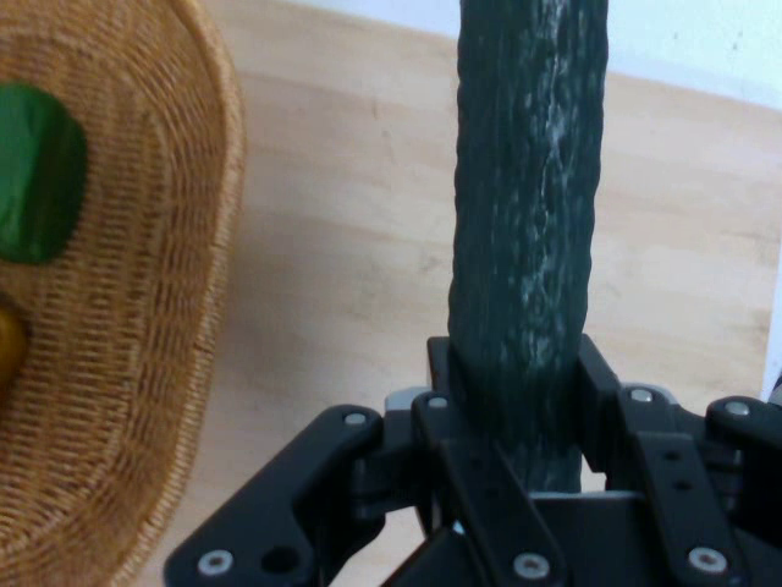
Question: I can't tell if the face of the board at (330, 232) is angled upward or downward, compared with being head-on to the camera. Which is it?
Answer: Upward.

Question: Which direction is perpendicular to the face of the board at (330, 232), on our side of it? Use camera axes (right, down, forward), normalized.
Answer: (0.06, -0.14, -0.99)

